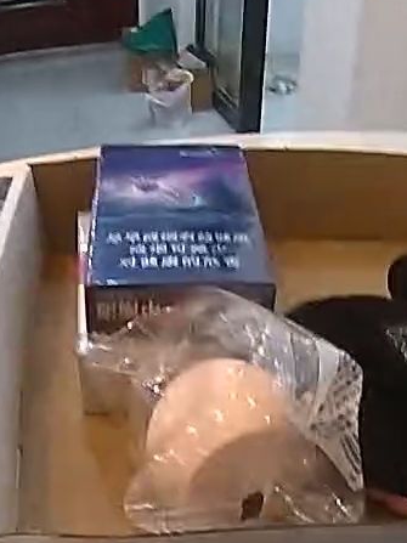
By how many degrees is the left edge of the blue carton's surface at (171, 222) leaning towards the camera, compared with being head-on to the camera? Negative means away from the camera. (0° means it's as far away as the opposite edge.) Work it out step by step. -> Normal (right, down, forward): x=0.05, y=-0.84, z=-0.54
Result: 3
